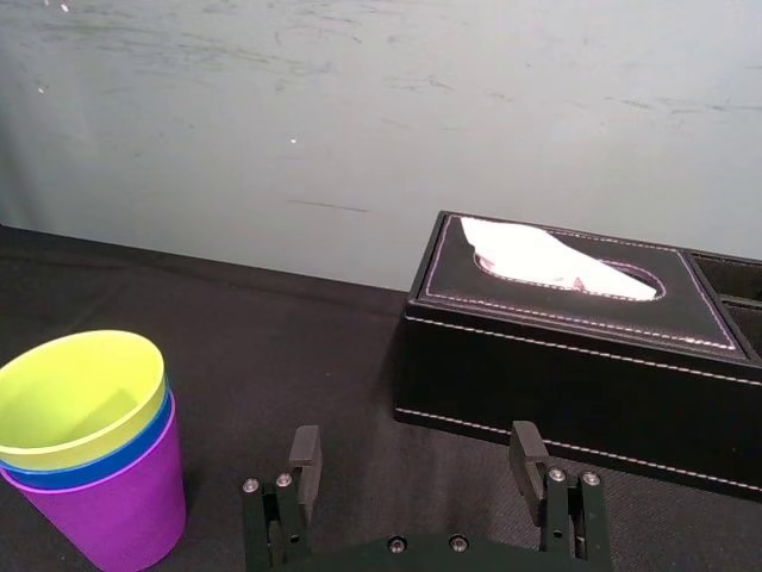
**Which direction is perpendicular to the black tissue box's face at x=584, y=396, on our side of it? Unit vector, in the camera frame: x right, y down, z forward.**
x=-0.24, y=0.53, z=-0.81

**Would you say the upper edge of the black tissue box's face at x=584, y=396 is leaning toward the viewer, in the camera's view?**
yes

